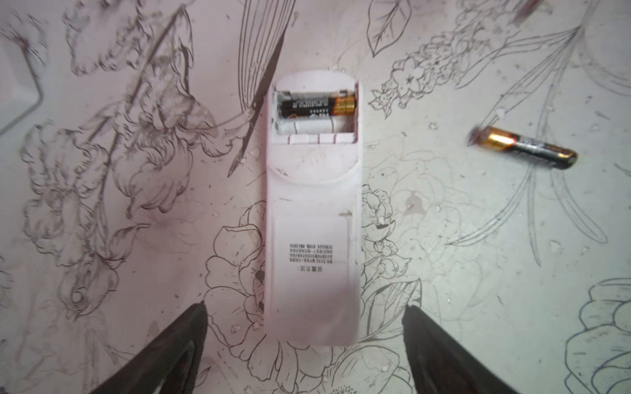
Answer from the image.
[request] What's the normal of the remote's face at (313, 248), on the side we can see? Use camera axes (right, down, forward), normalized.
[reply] (-0.10, -0.03, -0.99)
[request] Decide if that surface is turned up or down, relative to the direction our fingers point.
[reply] Up
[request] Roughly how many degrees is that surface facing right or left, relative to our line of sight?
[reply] 6 degrees left
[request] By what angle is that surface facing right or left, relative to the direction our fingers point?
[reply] 11 degrees left
